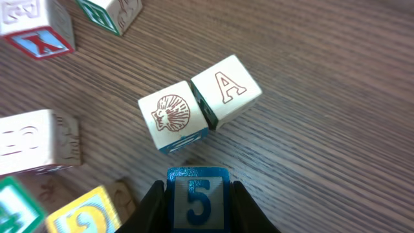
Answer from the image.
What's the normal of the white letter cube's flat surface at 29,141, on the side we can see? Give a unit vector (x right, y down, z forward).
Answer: x=0.01, y=-0.25, z=-0.97
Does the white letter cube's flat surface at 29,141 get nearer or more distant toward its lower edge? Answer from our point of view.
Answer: Nearer.
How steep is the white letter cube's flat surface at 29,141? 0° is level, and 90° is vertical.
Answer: 2 deg.
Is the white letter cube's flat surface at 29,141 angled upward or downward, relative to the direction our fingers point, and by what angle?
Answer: Upward by 39 deg.
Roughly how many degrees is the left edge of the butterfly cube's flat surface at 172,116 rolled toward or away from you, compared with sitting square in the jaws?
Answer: 0 deg.
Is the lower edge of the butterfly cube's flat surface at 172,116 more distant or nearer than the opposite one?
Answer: Nearer.
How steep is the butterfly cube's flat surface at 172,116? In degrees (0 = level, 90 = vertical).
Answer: 2 deg.
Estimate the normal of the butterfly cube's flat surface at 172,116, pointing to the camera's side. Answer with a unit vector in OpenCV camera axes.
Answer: x=0.01, y=-0.23, z=-0.97
